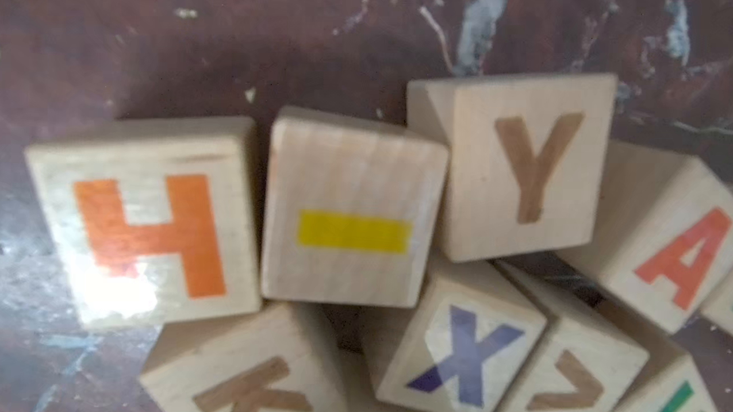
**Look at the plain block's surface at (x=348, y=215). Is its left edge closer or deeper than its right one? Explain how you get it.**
Normal (right, down, forward): (0.19, 0.27, -0.94)
Result: Closer.

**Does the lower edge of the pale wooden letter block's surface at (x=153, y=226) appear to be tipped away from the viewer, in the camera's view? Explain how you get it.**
Normal (right, down, forward): (0.17, 0.27, -0.95)
Result: Yes.

